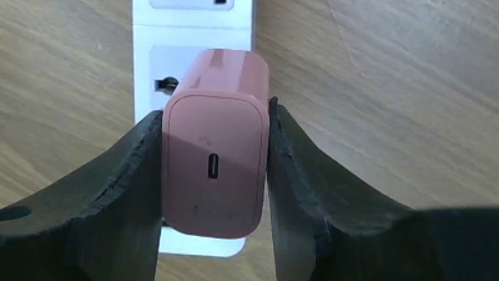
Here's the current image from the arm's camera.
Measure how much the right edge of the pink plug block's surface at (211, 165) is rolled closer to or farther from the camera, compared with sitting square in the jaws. 4° closer
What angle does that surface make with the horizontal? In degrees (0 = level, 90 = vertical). 2°
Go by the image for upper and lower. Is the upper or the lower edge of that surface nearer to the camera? upper
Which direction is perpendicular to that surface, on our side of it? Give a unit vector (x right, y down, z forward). x=-0.05, y=0.40, z=-0.92
